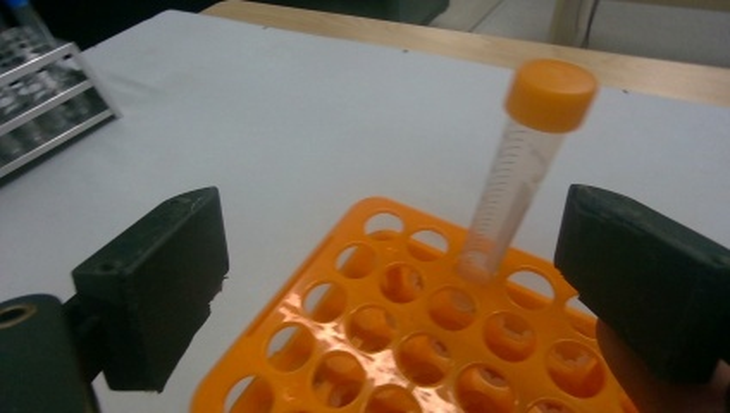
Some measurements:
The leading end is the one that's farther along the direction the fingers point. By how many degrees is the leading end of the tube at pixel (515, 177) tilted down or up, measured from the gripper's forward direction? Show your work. Ends: lower (470, 279); upper (566, 63)
Axis, upper to lower (right, down, forward): (-0.02, 0.66, 0.75)
Fingers: (-0.01, -0.31, 0.95)
Result: down by 59°
